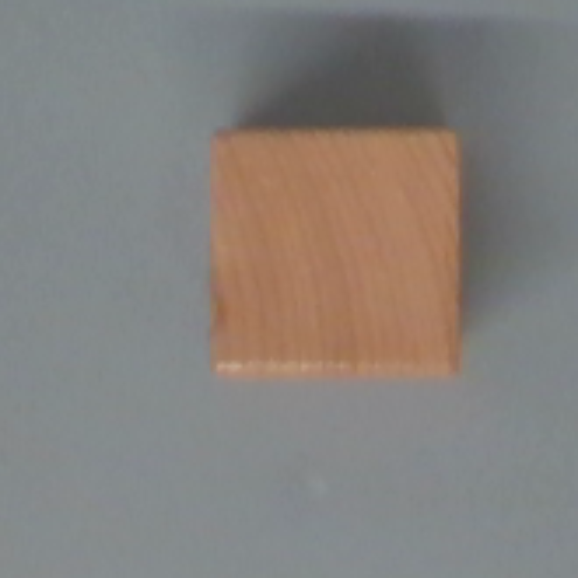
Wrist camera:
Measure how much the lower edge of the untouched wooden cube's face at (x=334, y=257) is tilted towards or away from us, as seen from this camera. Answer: Away from us by 3°
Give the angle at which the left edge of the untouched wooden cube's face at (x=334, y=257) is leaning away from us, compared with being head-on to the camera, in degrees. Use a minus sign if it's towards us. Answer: 1
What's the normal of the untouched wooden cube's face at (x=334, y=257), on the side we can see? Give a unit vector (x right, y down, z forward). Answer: [-0.04, 0.06, -1.00]
